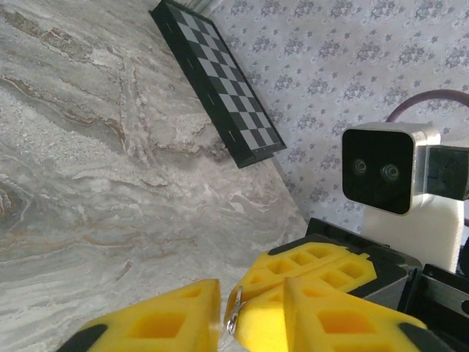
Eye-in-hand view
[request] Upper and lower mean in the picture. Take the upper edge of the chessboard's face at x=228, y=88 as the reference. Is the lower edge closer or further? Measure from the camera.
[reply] Closer
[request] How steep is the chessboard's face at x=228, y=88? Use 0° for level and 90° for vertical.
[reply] 0 deg
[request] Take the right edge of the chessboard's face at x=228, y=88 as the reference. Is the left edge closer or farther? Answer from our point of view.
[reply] Closer
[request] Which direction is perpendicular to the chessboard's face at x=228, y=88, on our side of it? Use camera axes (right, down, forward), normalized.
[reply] [0.73, -0.46, -0.50]
